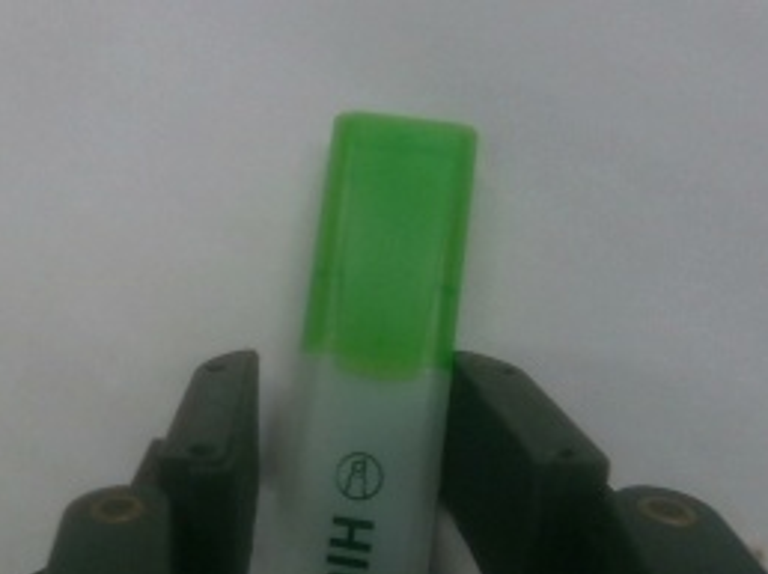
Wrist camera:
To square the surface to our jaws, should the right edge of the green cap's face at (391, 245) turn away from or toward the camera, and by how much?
Turn it away from the camera by 2°

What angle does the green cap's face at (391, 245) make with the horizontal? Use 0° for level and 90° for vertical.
2°

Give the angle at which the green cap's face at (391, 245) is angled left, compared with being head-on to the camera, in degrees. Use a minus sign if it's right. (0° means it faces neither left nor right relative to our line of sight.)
-7

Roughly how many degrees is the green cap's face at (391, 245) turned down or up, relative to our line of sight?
Up by 13°

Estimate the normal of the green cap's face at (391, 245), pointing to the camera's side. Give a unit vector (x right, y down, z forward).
(0.10, -0.16, -0.98)

